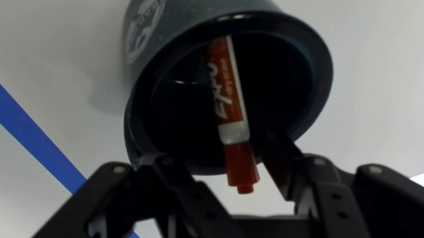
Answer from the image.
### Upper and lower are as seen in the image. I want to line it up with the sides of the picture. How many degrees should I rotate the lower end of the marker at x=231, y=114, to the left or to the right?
turn it left by 10°

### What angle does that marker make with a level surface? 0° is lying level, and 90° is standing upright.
44°

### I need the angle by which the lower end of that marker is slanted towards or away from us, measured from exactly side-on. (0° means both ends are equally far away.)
away by 1°

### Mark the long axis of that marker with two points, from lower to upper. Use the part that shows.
x=245, y=193 and x=217, y=38

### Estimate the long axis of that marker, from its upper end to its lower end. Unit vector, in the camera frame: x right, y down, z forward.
[0.17, 0.99, 0.03]

